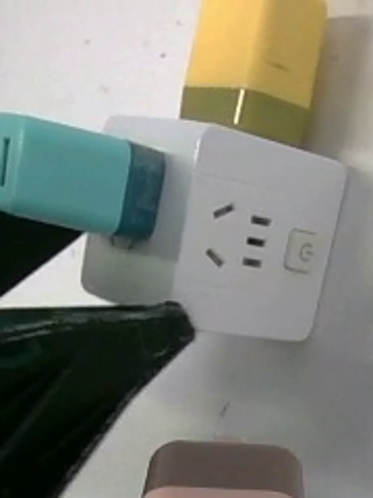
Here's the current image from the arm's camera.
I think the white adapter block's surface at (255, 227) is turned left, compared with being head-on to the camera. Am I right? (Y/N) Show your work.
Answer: Normal (right, down, forward): x=0.51, y=0.18, z=-0.84
Result: N
